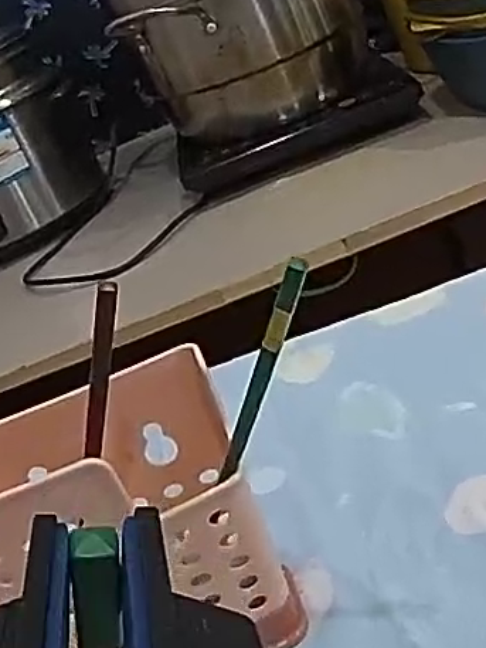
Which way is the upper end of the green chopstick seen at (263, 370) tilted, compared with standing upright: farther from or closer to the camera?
Closer.
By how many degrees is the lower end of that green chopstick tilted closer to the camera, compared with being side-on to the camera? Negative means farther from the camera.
-42
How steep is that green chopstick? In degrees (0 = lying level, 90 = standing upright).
55 deg.
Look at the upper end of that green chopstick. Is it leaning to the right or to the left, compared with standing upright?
Right.
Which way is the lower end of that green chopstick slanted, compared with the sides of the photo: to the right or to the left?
Left.
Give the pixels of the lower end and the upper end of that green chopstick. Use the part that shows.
(224, 481) and (300, 258)
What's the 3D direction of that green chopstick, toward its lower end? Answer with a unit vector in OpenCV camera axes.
x=-0.22, y=0.74, z=0.63
